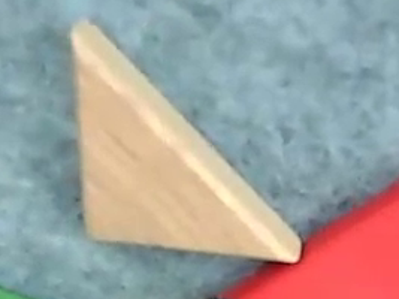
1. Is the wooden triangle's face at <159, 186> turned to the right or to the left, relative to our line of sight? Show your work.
Normal (right, down, forward): x=-0.17, y=0.41, z=-0.90
Result: Left.
